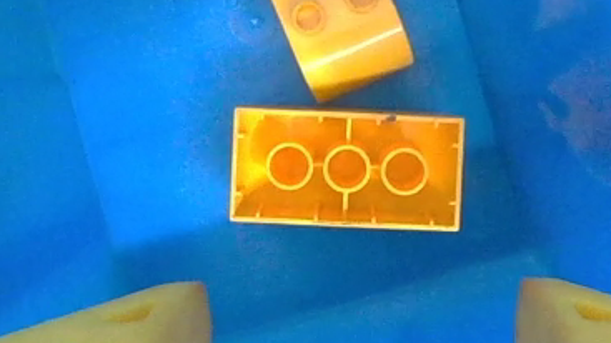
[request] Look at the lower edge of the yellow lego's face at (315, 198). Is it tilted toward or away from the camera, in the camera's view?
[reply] Away.
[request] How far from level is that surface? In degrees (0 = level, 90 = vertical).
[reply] 3°.
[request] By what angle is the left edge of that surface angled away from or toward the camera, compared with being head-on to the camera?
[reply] Away by 6°.
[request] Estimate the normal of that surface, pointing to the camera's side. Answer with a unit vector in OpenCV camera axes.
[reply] x=-0.11, y=0.12, z=-0.99
